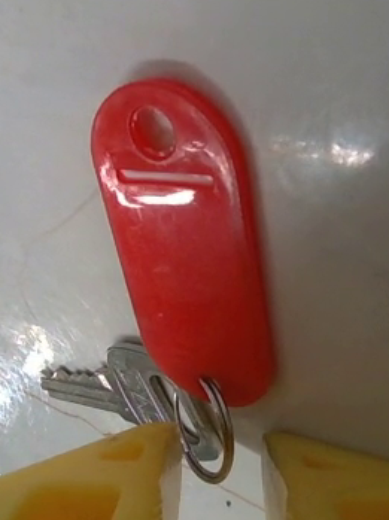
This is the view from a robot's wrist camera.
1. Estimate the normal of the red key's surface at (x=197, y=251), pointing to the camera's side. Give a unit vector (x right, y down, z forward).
x=-0.48, y=0.50, z=-0.72
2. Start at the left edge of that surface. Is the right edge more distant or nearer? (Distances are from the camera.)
nearer
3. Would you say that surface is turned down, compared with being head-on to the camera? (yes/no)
yes
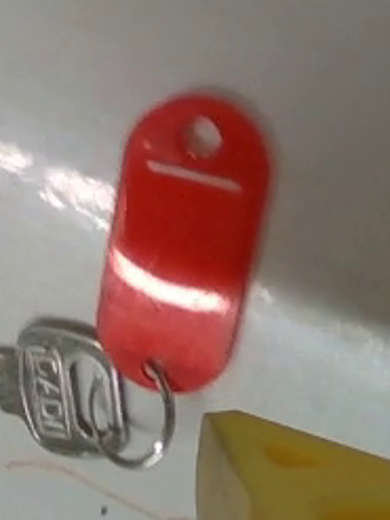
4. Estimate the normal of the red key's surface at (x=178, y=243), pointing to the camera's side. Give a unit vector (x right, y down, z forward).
x=-0.31, y=0.32, z=-0.90
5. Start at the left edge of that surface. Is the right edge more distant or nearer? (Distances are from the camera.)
nearer
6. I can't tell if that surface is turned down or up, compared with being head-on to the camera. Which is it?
down
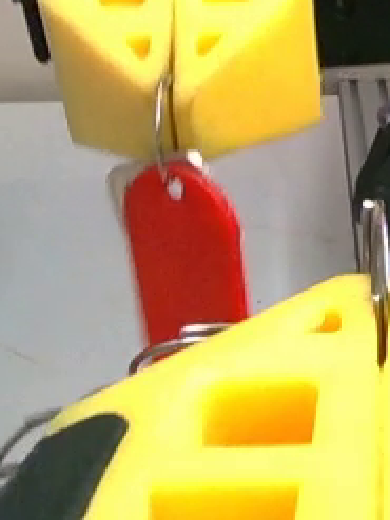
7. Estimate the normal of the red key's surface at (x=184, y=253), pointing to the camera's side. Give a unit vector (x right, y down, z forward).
x=-0.45, y=0.49, z=-0.75
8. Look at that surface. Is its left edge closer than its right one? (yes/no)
no
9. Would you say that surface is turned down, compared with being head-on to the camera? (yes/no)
yes
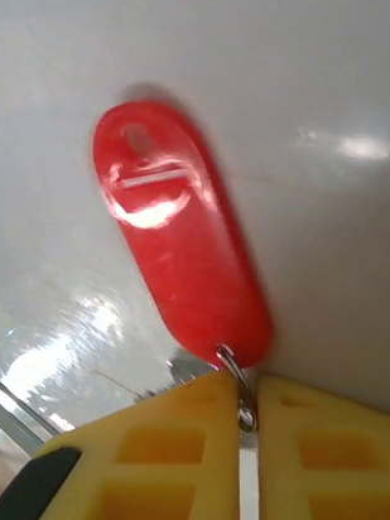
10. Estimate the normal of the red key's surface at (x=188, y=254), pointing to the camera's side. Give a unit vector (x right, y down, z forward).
x=-0.43, y=0.54, z=-0.73
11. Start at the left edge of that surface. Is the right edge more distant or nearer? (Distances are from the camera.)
nearer
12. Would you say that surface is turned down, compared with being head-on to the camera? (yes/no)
yes
